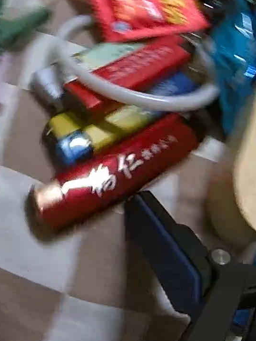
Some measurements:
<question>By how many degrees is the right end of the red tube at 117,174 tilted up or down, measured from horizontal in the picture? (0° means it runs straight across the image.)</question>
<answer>up by 30 degrees</answer>
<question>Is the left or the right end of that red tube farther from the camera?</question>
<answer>the right end</answer>
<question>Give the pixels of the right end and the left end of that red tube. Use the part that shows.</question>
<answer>193,126 and 36,216</answer>
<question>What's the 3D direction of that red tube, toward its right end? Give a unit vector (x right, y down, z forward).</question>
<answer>x=0.78, y=-0.44, z=0.45</answer>
